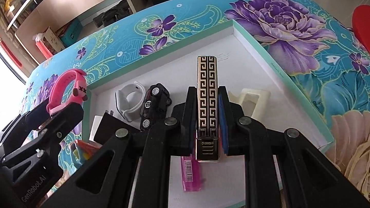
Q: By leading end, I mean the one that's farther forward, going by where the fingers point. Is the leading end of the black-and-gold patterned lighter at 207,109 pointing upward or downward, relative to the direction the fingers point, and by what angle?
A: 44° upward
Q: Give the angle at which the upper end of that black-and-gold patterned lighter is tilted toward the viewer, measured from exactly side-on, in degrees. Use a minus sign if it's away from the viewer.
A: -11
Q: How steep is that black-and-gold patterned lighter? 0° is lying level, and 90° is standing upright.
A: 11°
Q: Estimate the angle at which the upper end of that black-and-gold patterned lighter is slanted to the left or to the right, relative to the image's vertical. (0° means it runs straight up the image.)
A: 2° to the left
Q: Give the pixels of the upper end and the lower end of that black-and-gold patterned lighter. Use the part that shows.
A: 205,56 and 208,161
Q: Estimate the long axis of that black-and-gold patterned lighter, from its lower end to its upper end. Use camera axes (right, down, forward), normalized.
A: x=0.02, y=-0.98, z=0.20
